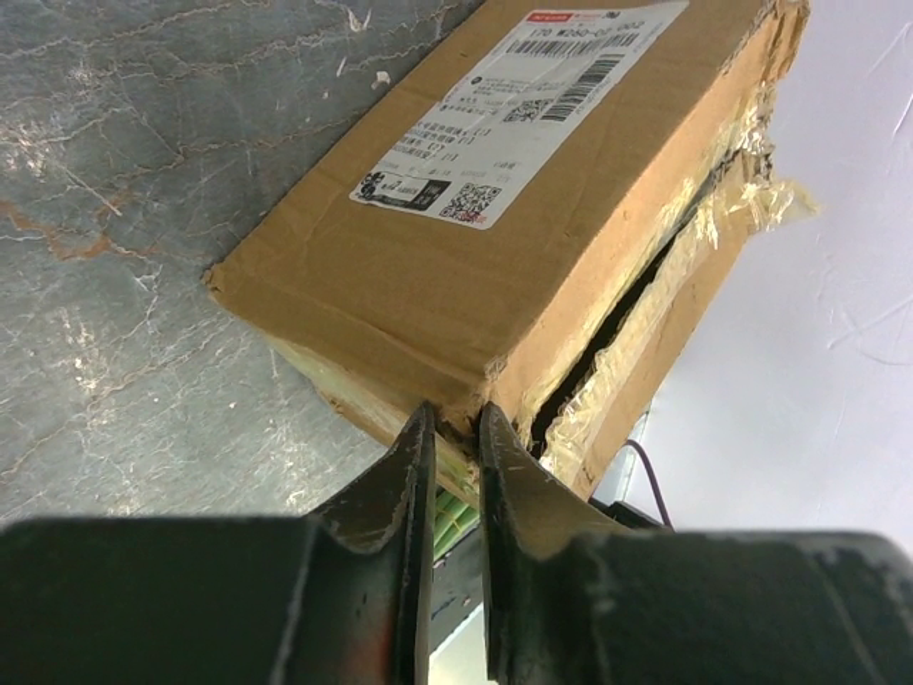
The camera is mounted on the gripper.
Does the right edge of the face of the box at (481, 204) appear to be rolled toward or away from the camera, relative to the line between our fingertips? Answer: toward the camera
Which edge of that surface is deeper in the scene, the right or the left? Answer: the left edge
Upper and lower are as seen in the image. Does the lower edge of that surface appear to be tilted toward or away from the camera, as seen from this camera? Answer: toward the camera
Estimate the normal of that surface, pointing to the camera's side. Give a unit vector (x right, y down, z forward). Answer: [-0.34, -0.58, -0.74]
